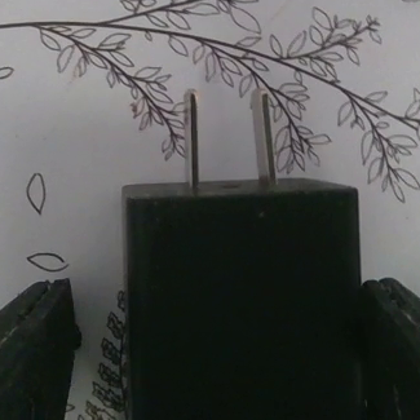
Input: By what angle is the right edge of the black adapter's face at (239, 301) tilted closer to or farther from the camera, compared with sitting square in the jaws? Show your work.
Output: Normal (right, down, forward): [0.15, 0.13, -0.98]
Line between the fingertips: [1.00, -0.01, -0.01]
Result: 10° farther from the camera
